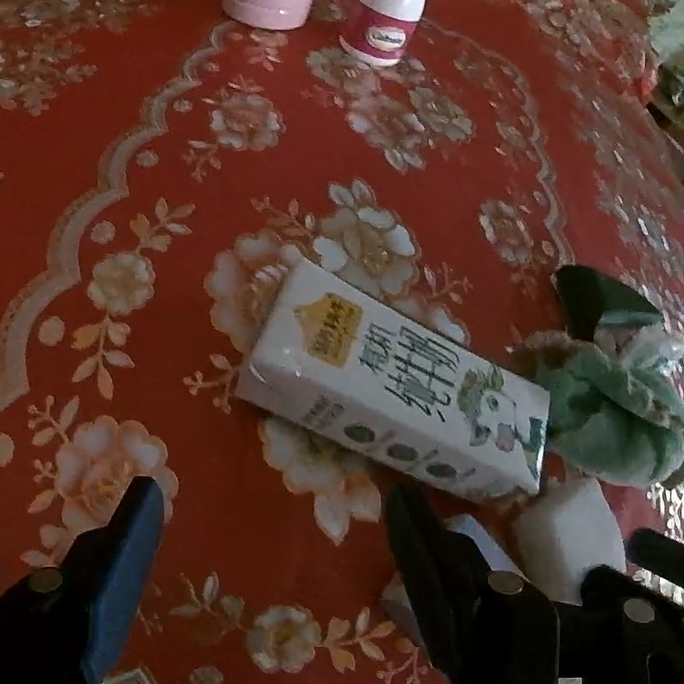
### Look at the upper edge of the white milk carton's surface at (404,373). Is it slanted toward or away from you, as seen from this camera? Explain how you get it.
Normal (right, down, forward): (0.35, -0.43, -0.83)
Result: Away from me.

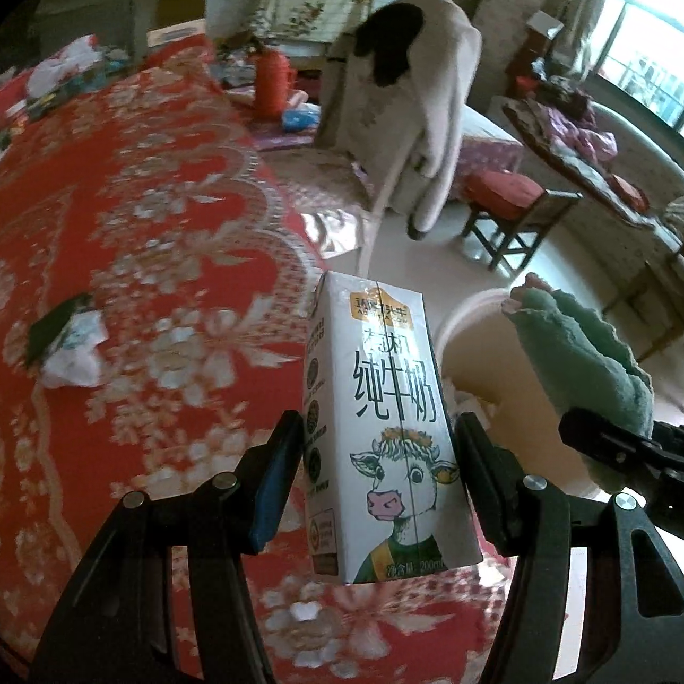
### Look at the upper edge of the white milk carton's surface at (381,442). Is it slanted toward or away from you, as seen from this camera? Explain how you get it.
Normal (right, down, forward): (0.24, -0.54, -0.80)
Result: Away from me.

